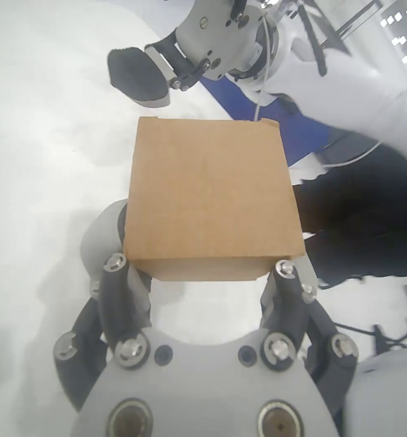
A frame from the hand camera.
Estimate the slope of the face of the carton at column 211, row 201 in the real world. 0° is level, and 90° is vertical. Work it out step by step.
Normal (right, down, forward): (0.02, -0.32, -0.95)
Up: (0.61, -0.41, -0.68)
Result: 38°
